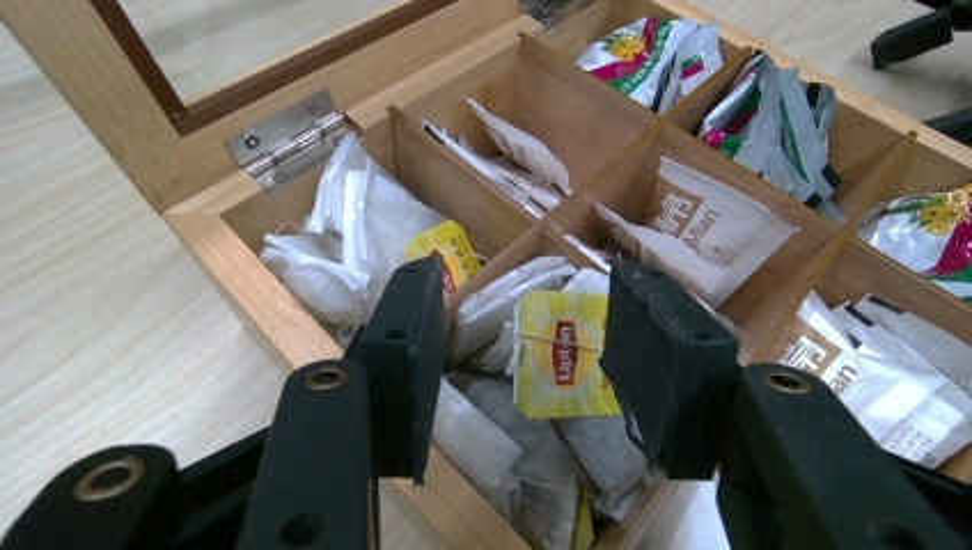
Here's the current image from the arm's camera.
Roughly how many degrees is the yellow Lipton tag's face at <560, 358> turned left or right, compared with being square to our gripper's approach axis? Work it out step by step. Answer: Normal (right, down, forward): (0.38, -0.08, -0.92)
Fingers: (0.00, -0.30, 0.95)
Result: 24 degrees right
